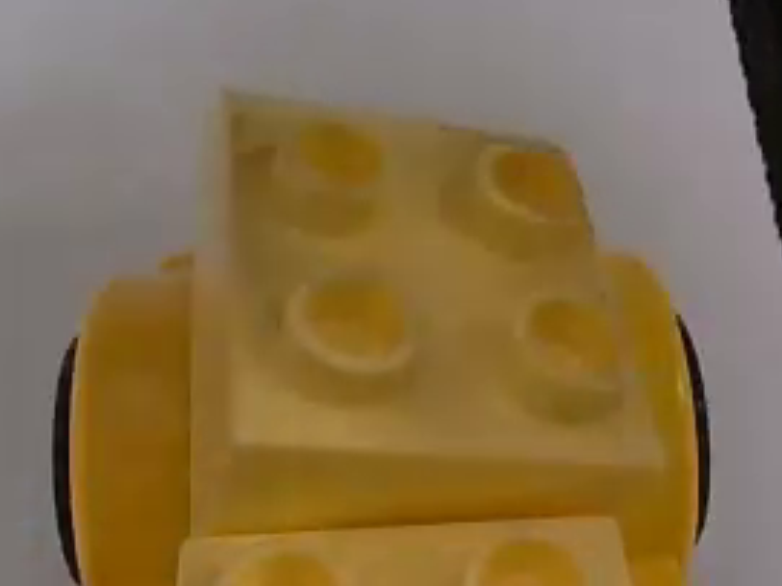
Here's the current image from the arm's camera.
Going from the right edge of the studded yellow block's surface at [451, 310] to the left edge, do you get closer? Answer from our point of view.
yep

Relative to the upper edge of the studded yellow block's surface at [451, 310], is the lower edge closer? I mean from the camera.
yep

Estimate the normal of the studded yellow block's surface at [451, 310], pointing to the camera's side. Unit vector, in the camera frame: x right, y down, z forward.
(0.18, -0.56, -0.81)

